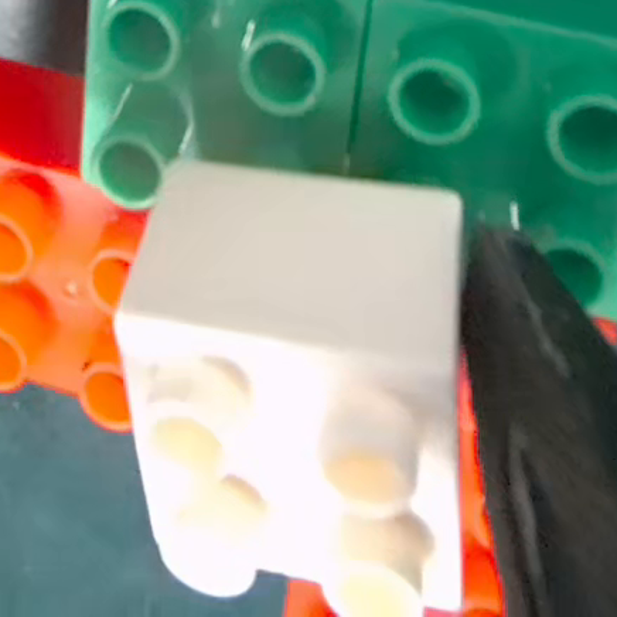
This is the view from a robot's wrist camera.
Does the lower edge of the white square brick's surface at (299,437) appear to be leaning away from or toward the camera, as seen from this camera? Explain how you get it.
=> Normal (right, down, forward): x=-0.14, y=0.68, z=-0.72
Result: Away from the camera.
